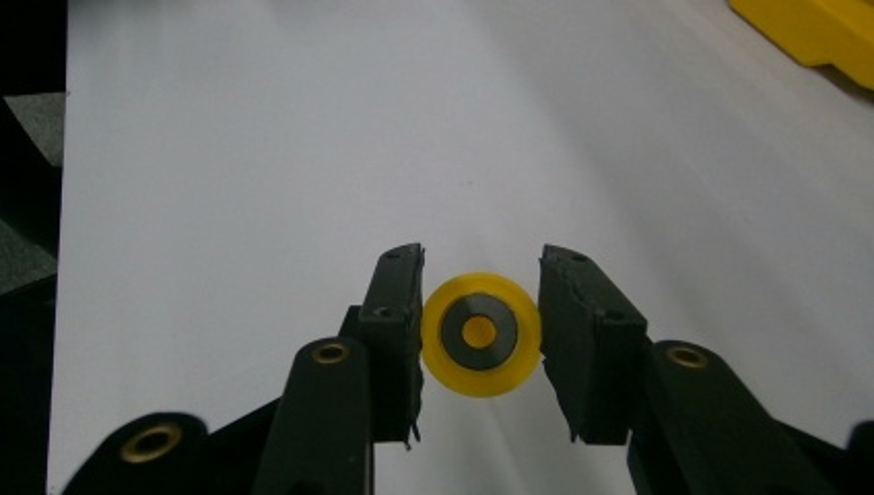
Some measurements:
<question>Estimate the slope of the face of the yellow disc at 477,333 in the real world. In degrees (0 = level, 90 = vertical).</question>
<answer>11 degrees</answer>
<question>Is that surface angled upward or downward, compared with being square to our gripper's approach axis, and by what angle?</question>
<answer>upward by 35 degrees</answer>
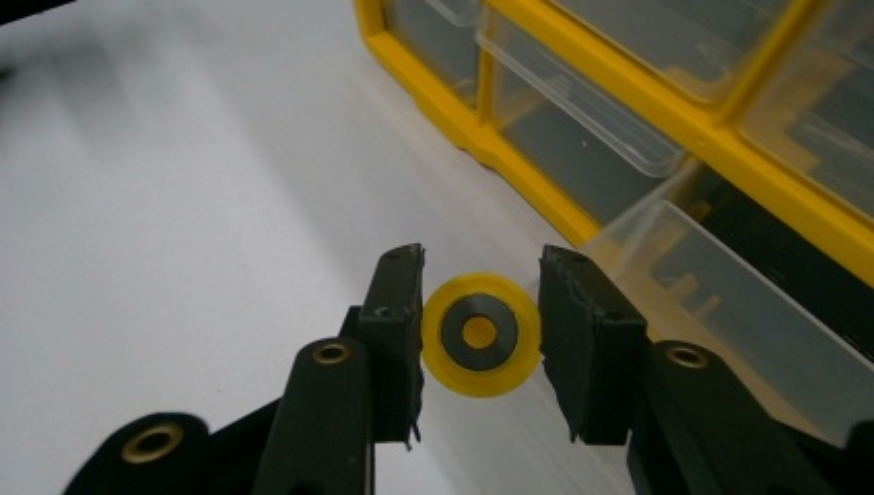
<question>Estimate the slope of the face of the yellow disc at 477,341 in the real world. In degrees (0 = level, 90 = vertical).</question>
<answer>21 degrees</answer>
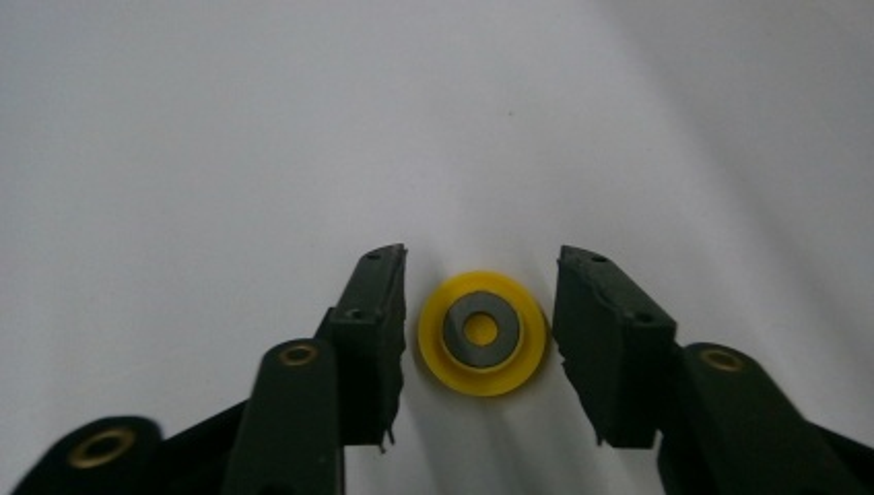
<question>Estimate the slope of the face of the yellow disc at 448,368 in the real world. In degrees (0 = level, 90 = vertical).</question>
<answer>0 degrees</answer>
